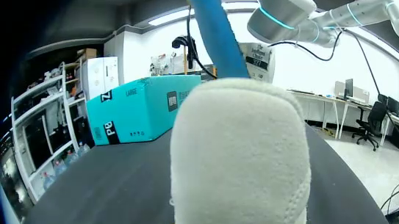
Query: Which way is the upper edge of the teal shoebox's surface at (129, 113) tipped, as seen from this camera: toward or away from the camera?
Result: Toward.
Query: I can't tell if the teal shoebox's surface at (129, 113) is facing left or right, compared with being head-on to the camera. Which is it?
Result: Left.
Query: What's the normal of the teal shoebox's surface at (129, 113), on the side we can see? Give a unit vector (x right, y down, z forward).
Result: x=-0.30, y=0.23, z=-0.93
